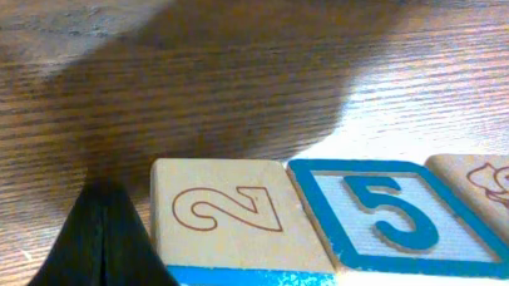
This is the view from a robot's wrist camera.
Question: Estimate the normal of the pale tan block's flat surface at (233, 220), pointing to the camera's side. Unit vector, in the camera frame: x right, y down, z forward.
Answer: (0.15, -0.79, -0.60)

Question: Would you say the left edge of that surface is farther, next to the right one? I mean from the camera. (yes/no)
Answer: No

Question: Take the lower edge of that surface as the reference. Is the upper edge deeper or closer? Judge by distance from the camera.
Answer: Deeper

